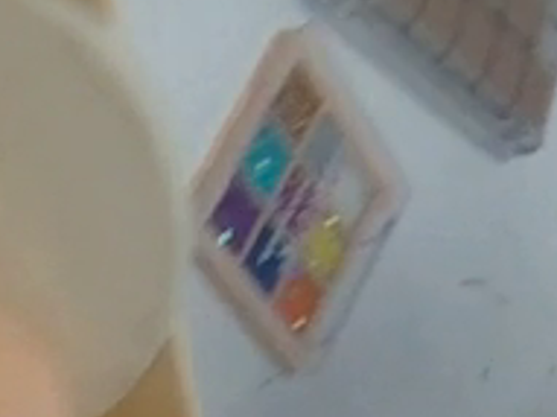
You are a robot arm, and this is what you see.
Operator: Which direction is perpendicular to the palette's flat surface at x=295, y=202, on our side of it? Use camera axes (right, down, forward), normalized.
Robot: (0.78, -0.02, -0.62)
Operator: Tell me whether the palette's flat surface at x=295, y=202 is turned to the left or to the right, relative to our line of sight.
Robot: Right
